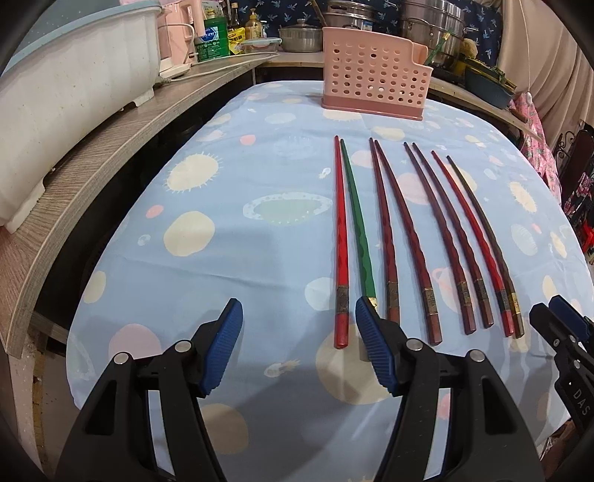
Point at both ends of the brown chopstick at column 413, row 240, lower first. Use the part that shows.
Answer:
column 436, row 344 and column 375, row 140
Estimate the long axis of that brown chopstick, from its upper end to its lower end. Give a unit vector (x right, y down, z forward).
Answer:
[-0.05, 0.80, -0.60]
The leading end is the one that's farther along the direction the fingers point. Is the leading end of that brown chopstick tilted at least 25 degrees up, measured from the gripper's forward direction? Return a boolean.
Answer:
True
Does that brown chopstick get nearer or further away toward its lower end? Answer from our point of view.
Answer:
Nearer.
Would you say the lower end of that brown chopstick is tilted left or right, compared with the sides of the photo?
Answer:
Right.
